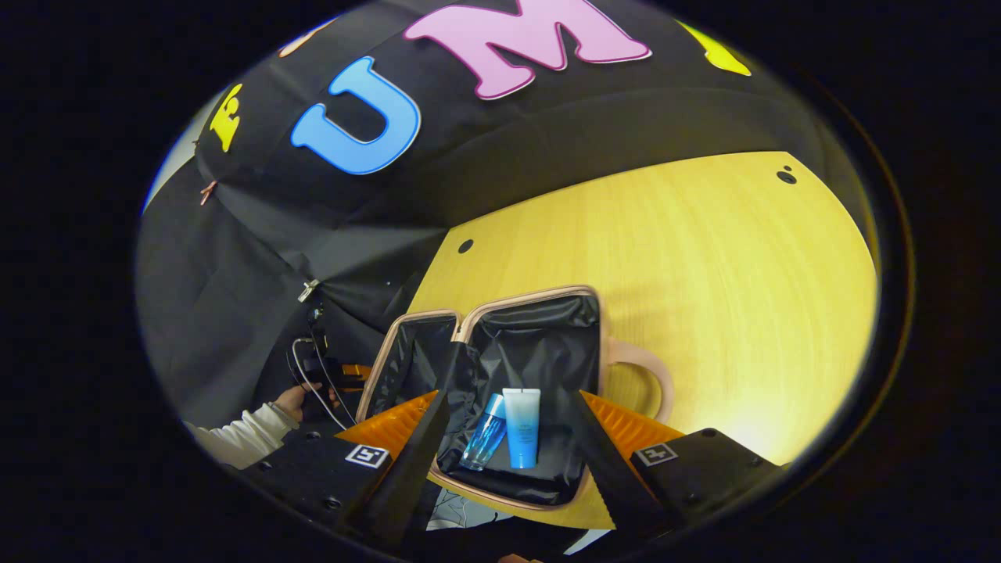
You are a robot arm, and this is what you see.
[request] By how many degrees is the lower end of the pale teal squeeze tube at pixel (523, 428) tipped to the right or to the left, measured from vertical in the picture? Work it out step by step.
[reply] Ends: lower (524, 468); upper (522, 387)
Result: 1° right.
